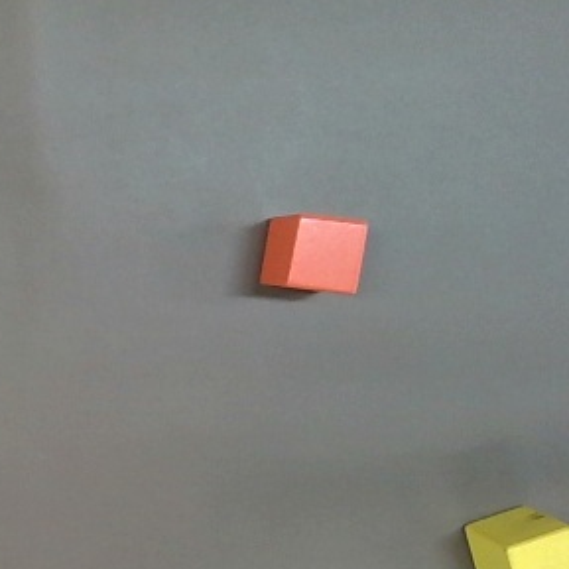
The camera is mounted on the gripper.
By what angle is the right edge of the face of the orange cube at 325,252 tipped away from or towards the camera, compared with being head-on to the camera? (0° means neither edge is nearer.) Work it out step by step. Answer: Normal (right, down, forward): x=0.40, y=0.03, z=-0.92
Result: away from the camera by 26°
